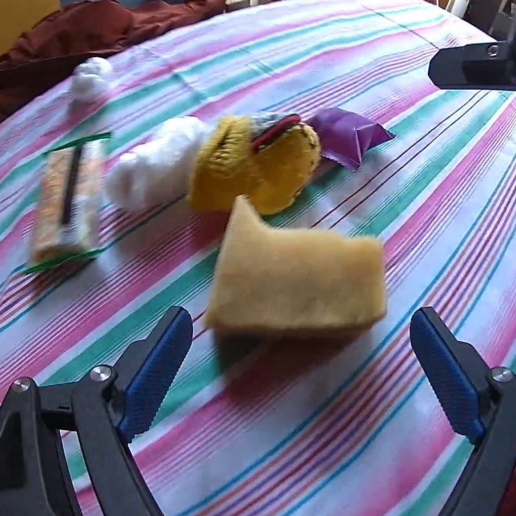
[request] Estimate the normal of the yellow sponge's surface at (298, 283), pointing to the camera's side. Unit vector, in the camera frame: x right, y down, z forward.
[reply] [-0.17, -0.19, -0.97]
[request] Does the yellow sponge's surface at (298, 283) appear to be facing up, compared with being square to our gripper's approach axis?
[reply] Yes.
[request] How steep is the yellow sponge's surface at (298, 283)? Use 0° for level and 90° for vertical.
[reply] 16°.
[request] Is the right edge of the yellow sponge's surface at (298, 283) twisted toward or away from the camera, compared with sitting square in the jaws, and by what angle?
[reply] Toward by 3°.
